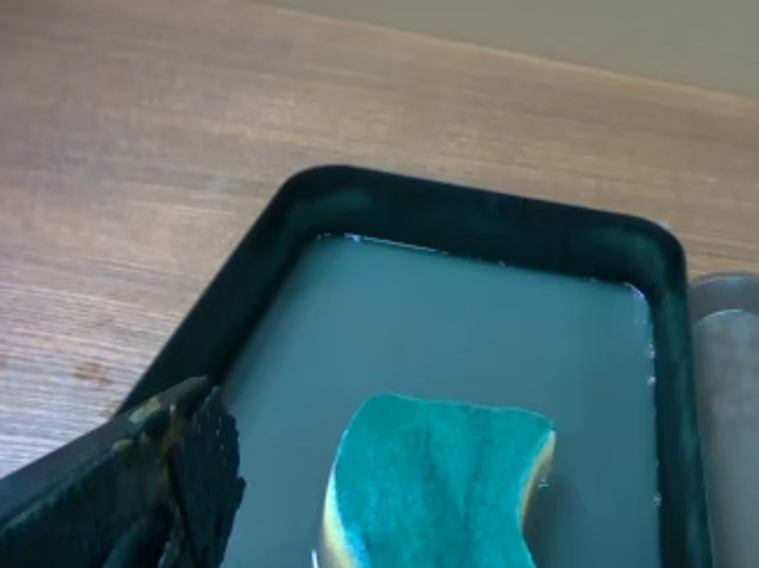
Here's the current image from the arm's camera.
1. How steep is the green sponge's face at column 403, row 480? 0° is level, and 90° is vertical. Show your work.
Normal (right, down, forward): x=0.06, y=-0.77, z=-0.63
Up: x=0.02, y=-0.76, z=-0.65
Result: 3°
